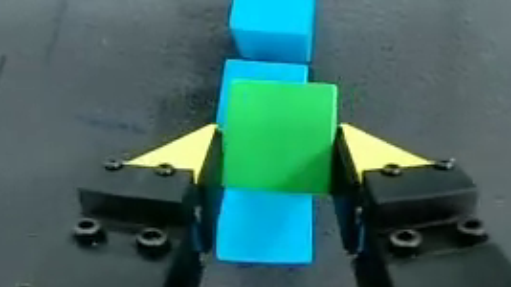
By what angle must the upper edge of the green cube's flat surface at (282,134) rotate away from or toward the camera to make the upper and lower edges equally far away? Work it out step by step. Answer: Normal (right, down, forward): (-0.07, -0.08, -0.99)
Result: turn it toward the camera by 6°
